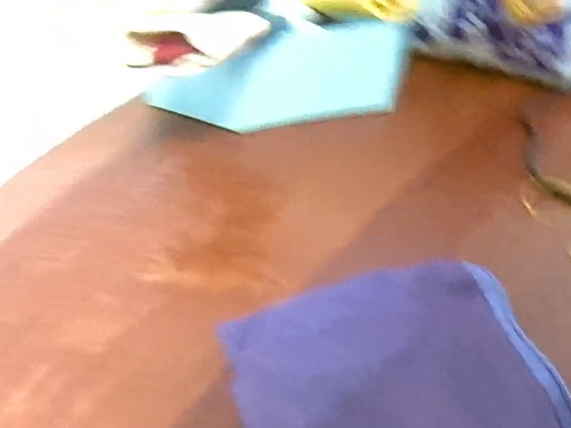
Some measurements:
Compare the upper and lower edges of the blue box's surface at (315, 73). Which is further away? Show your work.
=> Normal (right, down, forward): (0.30, 0.54, -0.79)
Result: Lower
